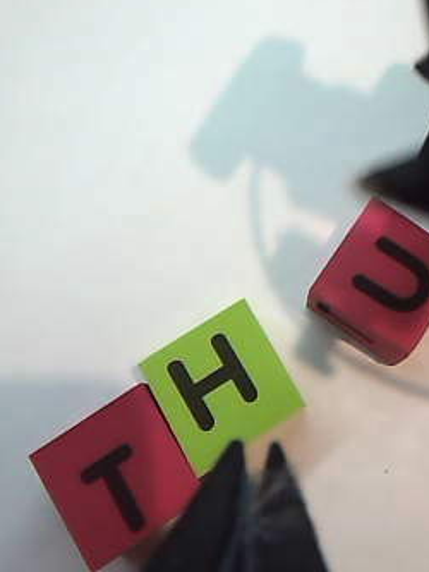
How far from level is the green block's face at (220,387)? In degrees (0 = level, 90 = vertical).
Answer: 1 deg.
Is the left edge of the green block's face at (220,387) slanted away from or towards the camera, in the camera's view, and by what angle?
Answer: 5 deg away from the camera.
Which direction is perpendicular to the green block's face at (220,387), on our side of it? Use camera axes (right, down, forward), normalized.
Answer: (-0.09, -0.17, -0.98)
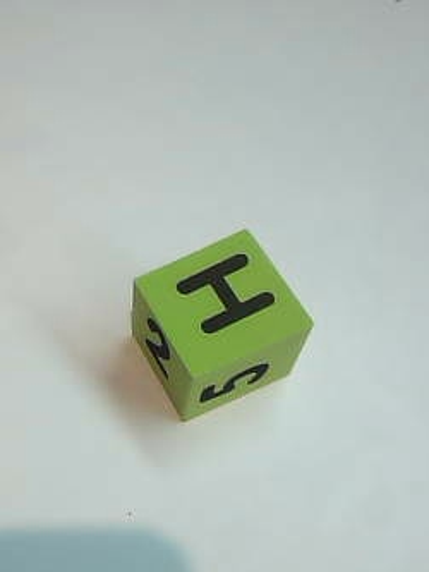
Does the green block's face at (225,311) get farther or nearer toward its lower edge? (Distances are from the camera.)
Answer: Nearer.
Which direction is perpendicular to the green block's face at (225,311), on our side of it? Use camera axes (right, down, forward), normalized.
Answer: (0.10, -0.50, -0.86)
